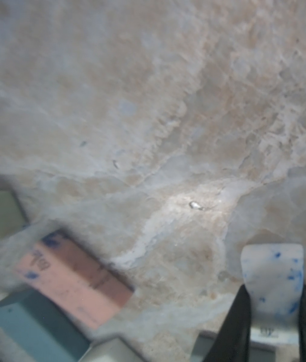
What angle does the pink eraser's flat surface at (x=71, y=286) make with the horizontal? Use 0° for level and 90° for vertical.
2°
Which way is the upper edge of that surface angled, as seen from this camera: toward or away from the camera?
toward the camera
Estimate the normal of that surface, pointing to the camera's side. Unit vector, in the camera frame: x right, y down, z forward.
[-0.51, 0.33, -0.79]
